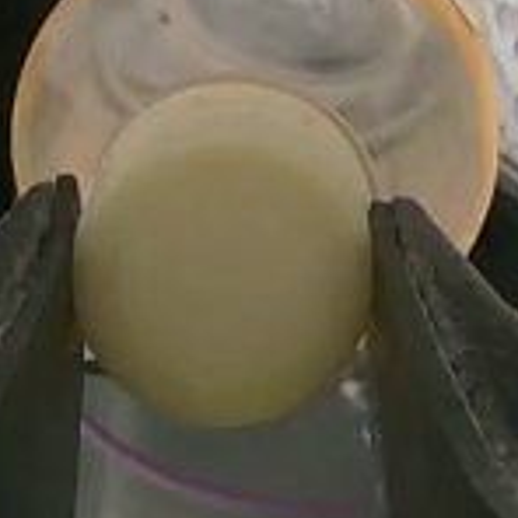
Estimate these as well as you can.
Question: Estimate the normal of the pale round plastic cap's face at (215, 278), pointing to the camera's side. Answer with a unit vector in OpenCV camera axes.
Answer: [0.06, 0.34, -0.94]

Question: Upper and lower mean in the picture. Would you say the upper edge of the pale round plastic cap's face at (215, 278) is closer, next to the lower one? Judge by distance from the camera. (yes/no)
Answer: yes

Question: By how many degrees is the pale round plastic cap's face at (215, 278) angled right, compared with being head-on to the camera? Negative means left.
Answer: 2

